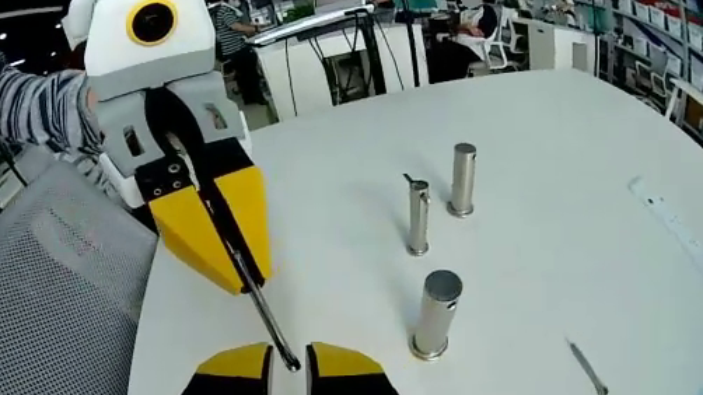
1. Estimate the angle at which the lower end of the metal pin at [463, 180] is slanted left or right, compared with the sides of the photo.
left by 5°
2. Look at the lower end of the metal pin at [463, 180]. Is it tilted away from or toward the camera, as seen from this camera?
away from the camera
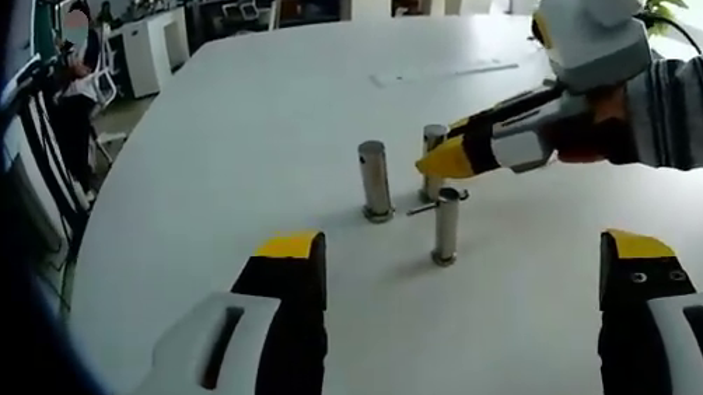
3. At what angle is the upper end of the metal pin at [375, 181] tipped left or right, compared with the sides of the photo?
left by 7°
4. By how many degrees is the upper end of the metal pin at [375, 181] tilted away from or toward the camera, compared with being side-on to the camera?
toward the camera by 40°
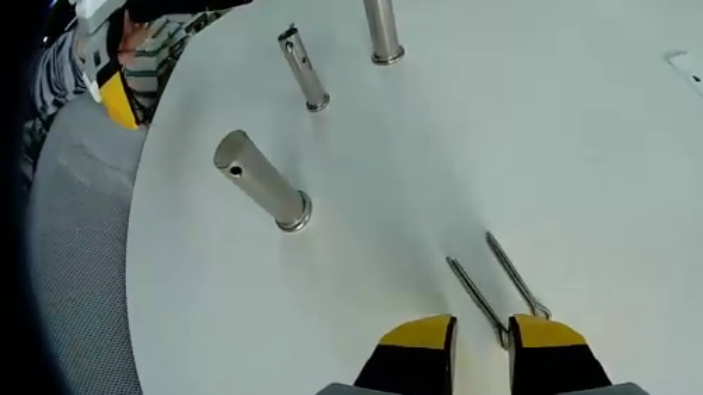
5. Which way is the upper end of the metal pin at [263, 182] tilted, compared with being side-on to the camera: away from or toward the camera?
toward the camera
